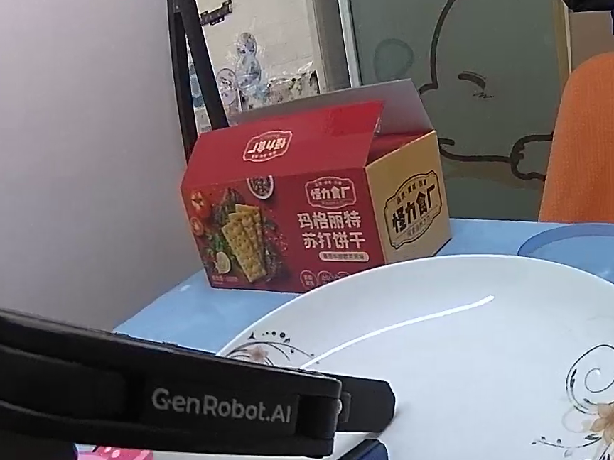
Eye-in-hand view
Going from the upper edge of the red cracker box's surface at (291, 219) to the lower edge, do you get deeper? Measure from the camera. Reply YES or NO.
YES
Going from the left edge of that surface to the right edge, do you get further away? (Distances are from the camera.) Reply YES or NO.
NO
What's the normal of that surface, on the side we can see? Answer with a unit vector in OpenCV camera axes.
(-0.60, 0.37, -0.71)
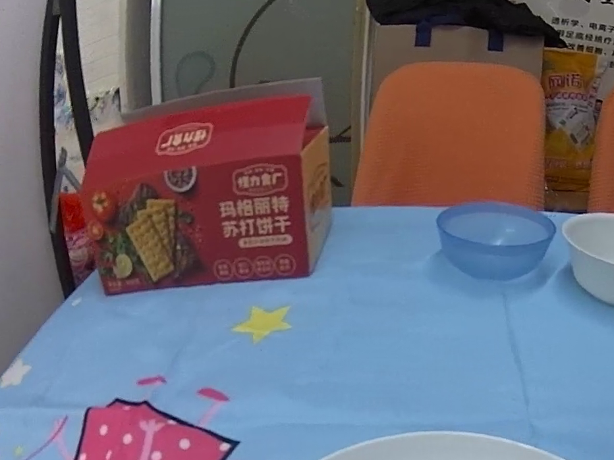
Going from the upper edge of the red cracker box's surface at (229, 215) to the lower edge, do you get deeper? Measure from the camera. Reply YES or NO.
YES
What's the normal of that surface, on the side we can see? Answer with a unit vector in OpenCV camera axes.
(-0.19, 0.36, -0.91)
